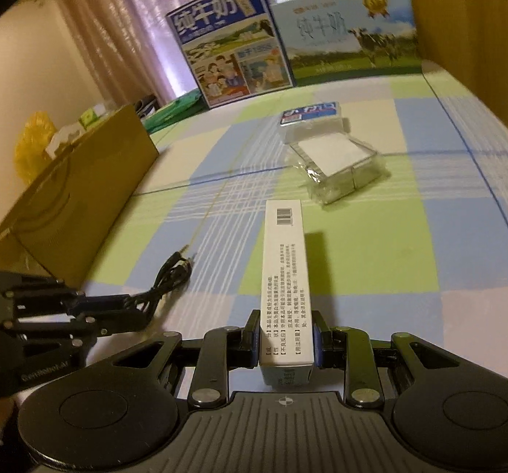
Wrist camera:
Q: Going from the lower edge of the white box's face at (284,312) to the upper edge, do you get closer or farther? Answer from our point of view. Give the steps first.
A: Normal (right, down, forward): [-0.11, -0.75, -0.65]
Result: Farther.
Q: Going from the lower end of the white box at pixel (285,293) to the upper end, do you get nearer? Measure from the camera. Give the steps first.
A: Ends: upper (283,200); lower (287,386)
Axis, lower to upper (right, down, forward): [0.06, -0.67, 0.74]
Result: No.
